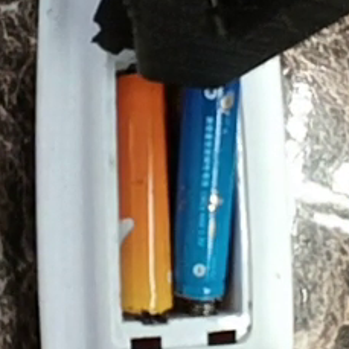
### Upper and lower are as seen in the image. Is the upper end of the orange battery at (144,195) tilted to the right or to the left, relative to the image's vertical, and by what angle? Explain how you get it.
Ends: upper (140,75); lower (149,315)
Result: Left by 2°

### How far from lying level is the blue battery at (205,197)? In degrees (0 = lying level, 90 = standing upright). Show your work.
Ends: lower (199,313); upper (210,81)
Axis, upper to lower (right, down, forward): (-0.05, 1.00, -0.06)
Up: (0.23, -0.12, -0.97)
Result: 4°

